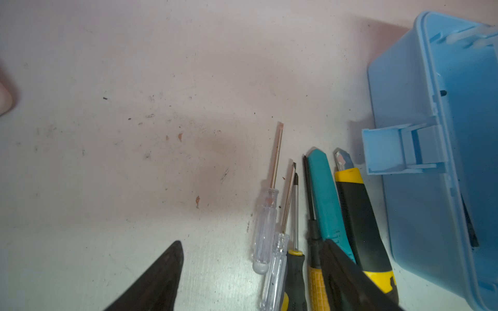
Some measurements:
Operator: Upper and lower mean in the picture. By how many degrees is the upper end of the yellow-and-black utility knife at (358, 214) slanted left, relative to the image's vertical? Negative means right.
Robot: 17
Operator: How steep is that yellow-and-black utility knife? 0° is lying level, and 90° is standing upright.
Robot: 3°
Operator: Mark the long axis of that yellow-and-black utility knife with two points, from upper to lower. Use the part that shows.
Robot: (338, 148) and (385, 302)
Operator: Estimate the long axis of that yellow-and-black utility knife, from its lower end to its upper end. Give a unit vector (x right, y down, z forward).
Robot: [-0.22, -0.96, 0.16]
